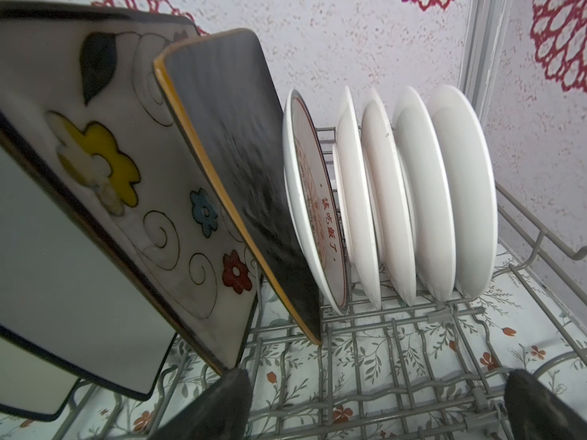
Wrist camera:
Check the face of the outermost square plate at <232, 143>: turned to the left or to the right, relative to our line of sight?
right
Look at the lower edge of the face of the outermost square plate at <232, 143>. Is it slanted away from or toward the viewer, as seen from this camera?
toward
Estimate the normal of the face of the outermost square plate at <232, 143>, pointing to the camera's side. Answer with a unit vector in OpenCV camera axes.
(0.94, -0.25, -0.25)
